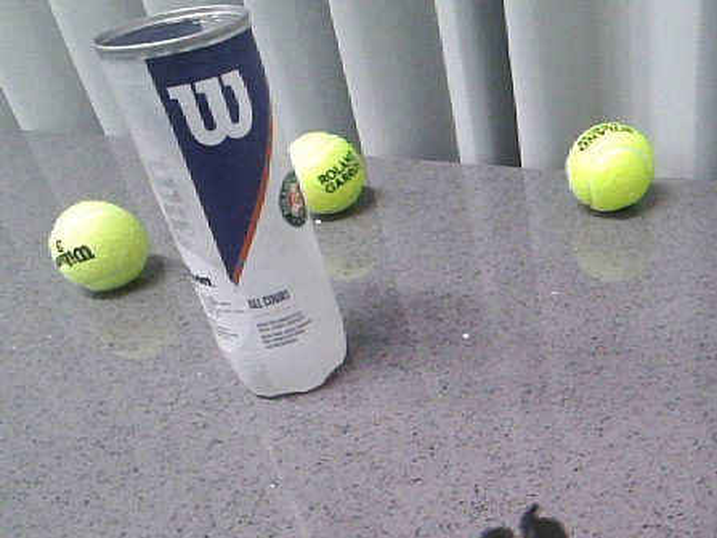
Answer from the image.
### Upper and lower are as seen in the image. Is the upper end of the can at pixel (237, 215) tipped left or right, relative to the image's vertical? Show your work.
Ends: upper (156, 15); lower (307, 389)
Result: left

